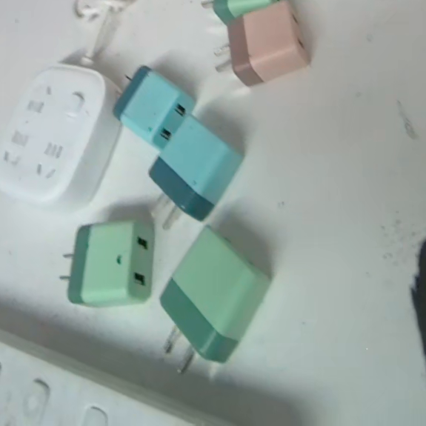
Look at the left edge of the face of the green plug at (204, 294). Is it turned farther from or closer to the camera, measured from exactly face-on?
Farther
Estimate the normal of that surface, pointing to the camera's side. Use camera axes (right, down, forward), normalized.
x=-0.45, y=-0.20, z=-0.87
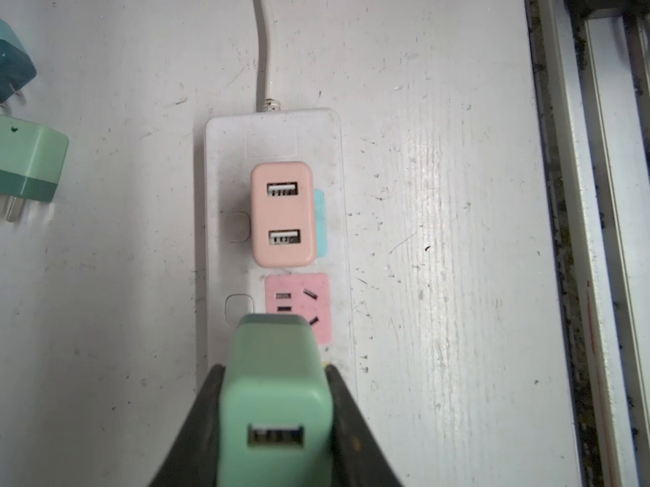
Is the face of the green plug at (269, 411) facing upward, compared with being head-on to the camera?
No
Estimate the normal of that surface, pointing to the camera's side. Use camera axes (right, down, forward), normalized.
x=0.14, y=0.29, z=-0.95
